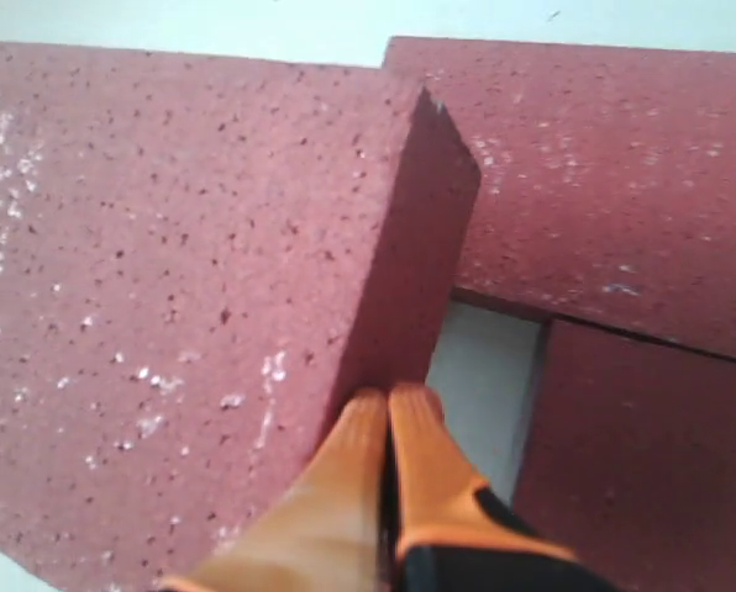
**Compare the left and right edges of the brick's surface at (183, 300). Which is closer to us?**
The right edge.

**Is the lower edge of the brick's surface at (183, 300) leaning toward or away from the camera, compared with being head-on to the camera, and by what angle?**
10° toward the camera.

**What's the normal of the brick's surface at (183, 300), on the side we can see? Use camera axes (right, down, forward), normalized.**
(-0.38, -0.13, -0.91)

